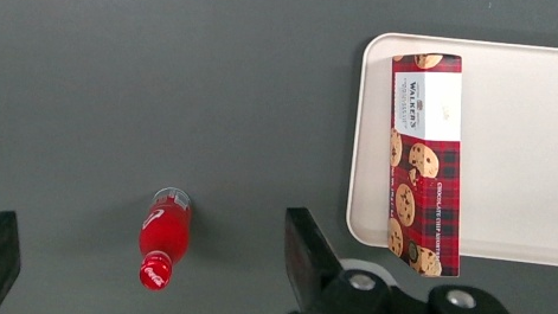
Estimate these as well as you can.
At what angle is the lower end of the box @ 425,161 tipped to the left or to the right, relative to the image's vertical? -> to the left by 1°
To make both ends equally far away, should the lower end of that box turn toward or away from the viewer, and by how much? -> turn it toward the viewer by 11°
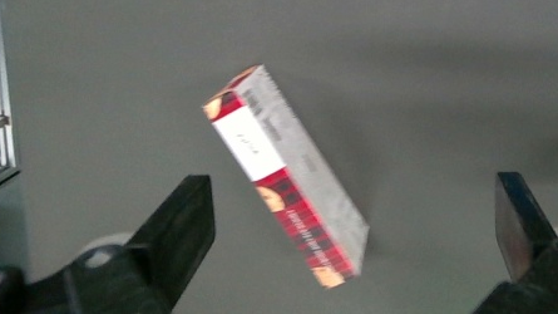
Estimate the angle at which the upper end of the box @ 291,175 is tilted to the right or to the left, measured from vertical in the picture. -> to the left by 34°
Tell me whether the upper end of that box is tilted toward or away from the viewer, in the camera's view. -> toward the viewer
